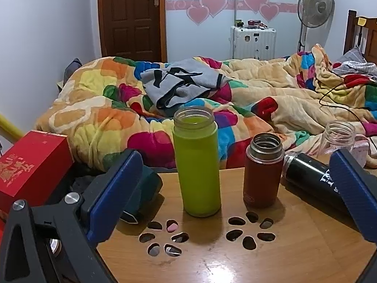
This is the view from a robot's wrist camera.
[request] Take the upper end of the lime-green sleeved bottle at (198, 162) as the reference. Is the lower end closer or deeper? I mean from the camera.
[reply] deeper
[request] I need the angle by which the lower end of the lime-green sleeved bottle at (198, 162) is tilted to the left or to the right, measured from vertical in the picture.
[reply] right by 5°
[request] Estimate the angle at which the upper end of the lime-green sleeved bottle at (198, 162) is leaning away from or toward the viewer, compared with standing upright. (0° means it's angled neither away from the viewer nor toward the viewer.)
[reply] away by 2°
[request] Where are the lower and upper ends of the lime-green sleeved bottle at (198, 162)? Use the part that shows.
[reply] (204, 217) and (195, 106)
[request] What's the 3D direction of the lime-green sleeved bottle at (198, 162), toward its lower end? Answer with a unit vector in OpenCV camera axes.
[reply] (0.07, 0.86, 0.51)
